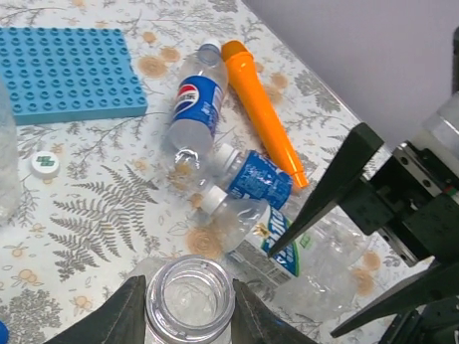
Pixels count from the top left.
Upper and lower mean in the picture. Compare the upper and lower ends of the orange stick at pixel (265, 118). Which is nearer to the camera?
Lower.
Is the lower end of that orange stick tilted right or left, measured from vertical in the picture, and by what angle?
27 degrees right.
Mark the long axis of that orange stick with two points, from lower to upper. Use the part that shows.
(301, 188) and (226, 43)
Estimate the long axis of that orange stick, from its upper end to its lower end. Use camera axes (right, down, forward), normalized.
x=0.42, y=0.87, z=-0.27
